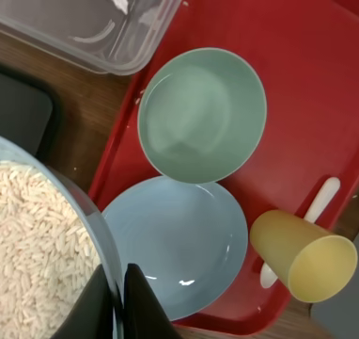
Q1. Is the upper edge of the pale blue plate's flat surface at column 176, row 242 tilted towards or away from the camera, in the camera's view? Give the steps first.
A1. Normal (right, down, forward): (0.32, 0.31, -0.90)
Result: towards

